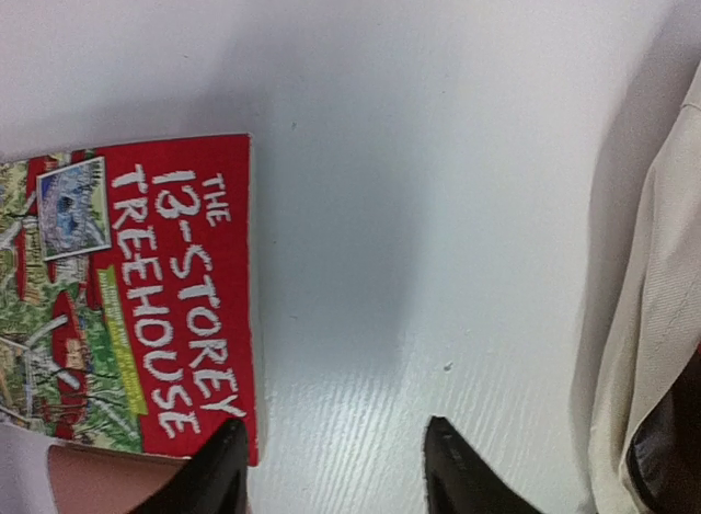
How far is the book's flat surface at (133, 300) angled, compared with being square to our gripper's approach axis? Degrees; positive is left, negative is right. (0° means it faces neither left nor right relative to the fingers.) -4
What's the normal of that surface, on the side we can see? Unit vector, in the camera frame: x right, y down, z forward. [0.09, 0.01, -1.00]
